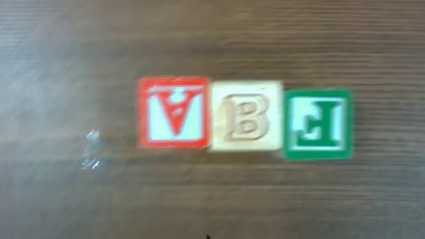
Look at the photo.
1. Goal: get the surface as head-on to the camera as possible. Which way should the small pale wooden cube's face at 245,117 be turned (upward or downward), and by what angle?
Turn it down by 2 degrees.
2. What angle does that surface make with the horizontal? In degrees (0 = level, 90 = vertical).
0 degrees.
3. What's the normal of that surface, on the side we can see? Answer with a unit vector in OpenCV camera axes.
x=-0.01, y=-0.03, z=-1.00
